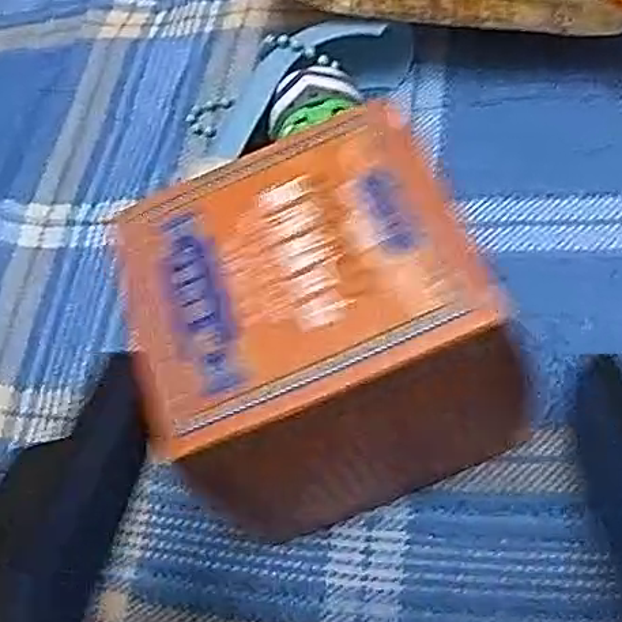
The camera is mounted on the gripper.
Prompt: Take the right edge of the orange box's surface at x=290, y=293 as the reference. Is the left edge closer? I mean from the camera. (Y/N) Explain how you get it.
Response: Normal (right, down, forward): x=-0.29, y=-0.45, z=-0.84
Result: N

